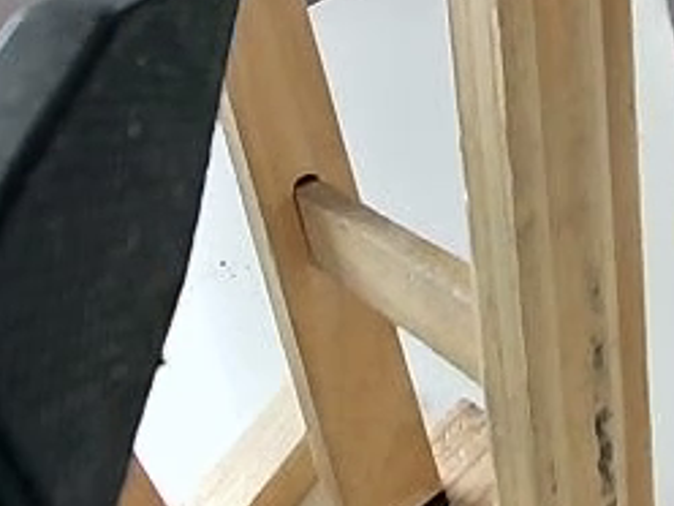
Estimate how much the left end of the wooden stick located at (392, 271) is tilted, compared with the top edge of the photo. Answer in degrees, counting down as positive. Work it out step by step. Ends: left (292, 198); right (497, 347)
Result: -36
